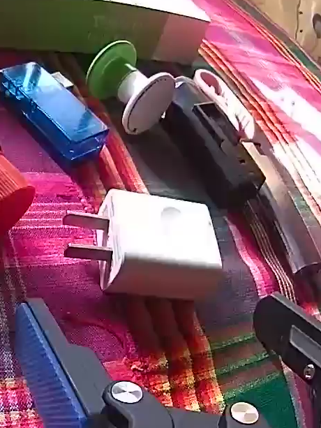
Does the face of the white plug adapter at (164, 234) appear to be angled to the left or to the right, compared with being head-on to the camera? to the right
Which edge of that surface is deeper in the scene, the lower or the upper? the upper edge
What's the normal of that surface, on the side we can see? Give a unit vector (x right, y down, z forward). x=0.42, y=-0.61, z=-0.67
